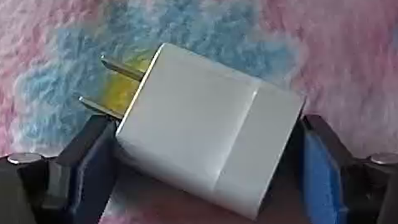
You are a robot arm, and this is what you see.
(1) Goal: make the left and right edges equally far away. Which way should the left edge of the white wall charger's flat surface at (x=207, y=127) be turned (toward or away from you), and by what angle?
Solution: turn it toward me by 3°
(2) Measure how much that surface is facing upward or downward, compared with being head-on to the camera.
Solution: up by 16°
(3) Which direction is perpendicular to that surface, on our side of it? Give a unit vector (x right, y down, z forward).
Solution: (-0.07, -0.31, -0.95)
